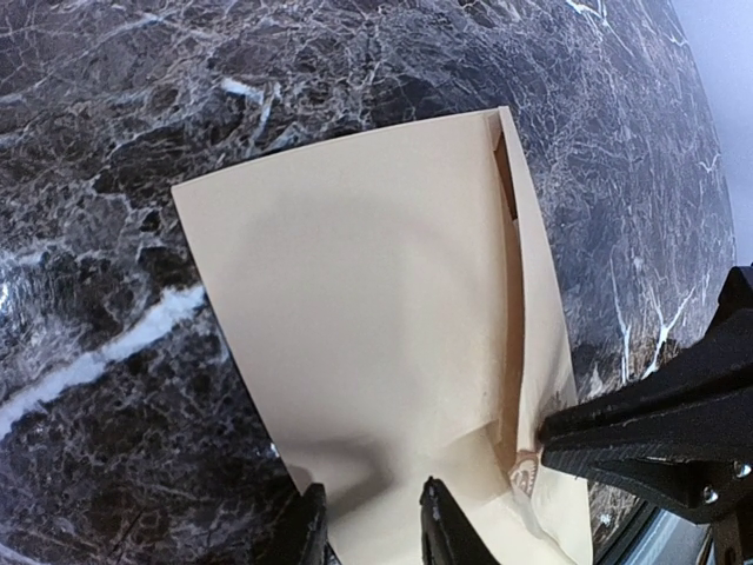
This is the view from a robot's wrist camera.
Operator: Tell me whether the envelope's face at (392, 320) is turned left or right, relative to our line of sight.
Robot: right
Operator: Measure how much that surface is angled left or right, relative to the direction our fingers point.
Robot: right by 32°
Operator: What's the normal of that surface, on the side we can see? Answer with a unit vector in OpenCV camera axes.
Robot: x=0.50, y=-0.04, z=-0.86
